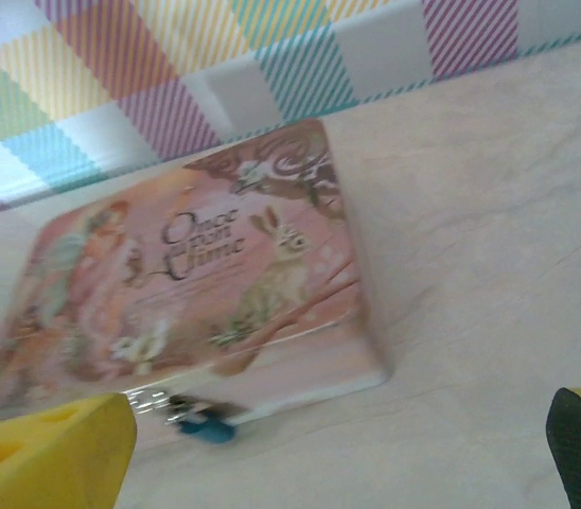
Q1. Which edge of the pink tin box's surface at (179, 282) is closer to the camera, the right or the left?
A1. the right edge

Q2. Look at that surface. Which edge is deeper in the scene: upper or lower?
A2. the upper edge

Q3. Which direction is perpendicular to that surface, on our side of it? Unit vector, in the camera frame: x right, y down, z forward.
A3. [-0.39, -0.59, -0.71]

